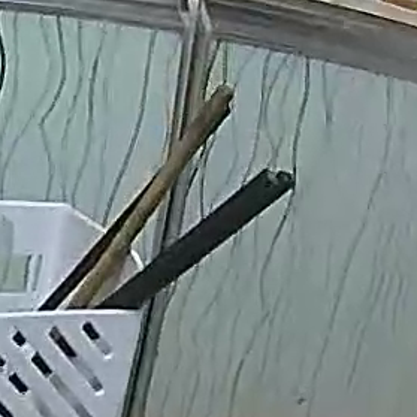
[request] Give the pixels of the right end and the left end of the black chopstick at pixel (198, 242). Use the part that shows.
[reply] (288, 170) and (107, 314)
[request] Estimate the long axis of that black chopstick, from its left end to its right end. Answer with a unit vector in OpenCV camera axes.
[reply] x=0.75, y=-0.60, z=-0.29
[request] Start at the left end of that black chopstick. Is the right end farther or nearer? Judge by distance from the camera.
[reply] nearer
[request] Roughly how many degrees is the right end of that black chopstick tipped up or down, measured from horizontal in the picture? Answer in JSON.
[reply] {"direction": "up", "degrees": 39}
